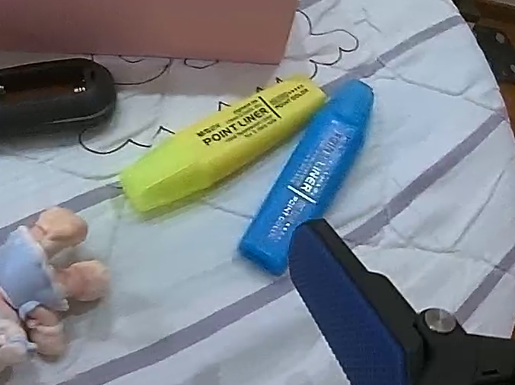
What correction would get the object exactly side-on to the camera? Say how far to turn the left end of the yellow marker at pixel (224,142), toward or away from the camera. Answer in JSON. {"turn": "away", "degrees": 30}
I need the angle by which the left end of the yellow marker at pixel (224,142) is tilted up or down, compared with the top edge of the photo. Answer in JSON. {"direction": "down", "degrees": 30}
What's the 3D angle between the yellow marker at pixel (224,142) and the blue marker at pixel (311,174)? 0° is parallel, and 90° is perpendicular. 18°.
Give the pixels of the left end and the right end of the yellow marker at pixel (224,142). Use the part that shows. (126,196) and (319,85)
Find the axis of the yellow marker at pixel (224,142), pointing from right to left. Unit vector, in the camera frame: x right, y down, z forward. x=-0.74, y=0.47, z=-0.48
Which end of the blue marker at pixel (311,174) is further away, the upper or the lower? Upper.
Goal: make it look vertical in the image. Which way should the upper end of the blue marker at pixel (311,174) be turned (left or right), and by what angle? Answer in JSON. {"turn": "left", "degrees": 32}
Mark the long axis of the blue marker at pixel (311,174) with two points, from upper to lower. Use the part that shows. (363,83) and (251,261)
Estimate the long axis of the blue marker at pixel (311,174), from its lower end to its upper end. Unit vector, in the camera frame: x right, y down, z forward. x=0.52, y=-0.70, z=0.49
